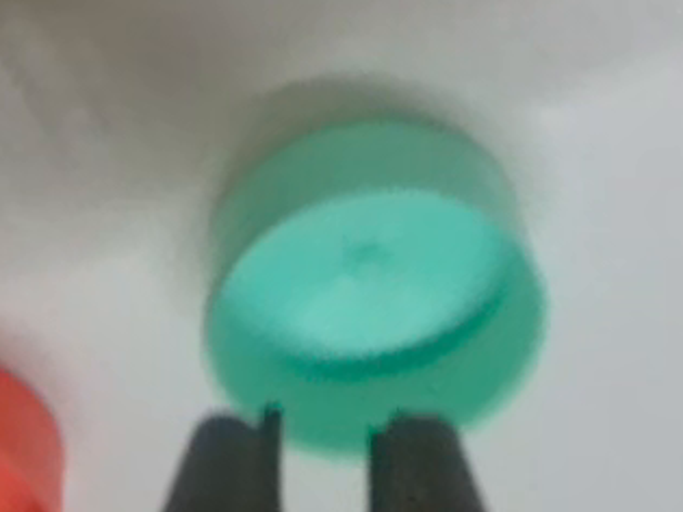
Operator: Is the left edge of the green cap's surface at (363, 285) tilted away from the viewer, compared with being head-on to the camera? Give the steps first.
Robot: Normal (right, down, forward): x=0.11, y=0.76, z=-0.64
Result: No.
